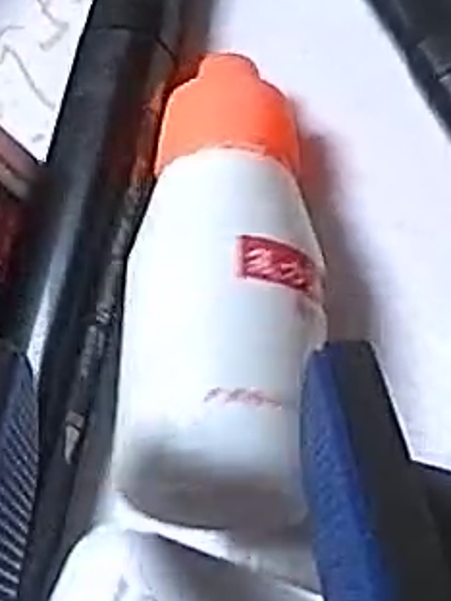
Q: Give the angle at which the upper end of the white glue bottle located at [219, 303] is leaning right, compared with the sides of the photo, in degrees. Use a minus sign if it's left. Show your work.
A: Ends: upper [228, 56]; lower [208, 549]
Result: 2
